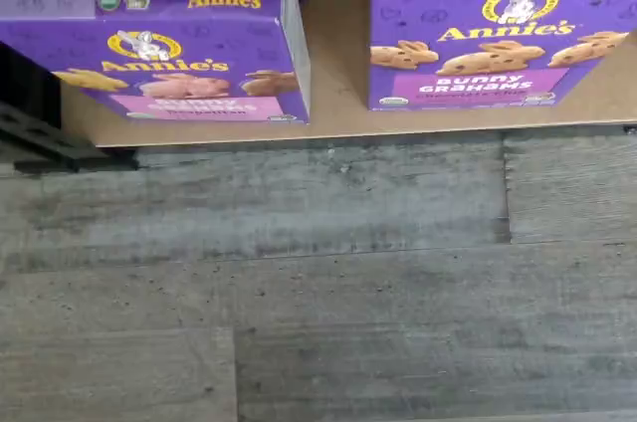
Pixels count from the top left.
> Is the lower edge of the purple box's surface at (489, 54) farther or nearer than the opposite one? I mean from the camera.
farther
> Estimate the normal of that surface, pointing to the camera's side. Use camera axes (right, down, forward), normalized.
[0.02, 0.99, -0.12]
